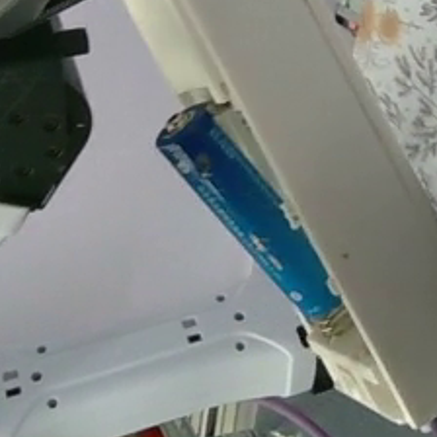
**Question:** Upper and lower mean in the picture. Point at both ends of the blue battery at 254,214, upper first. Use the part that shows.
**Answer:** 176,114 and 335,319

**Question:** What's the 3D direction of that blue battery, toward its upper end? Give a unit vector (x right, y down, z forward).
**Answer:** x=-0.61, y=-0.76, z=-0.23

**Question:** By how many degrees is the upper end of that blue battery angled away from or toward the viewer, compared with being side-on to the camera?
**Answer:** 15° toward

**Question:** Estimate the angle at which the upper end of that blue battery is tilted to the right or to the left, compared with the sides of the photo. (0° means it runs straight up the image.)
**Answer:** 38° left

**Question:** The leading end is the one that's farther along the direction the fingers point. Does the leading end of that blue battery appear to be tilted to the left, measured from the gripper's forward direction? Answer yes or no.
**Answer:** Yes

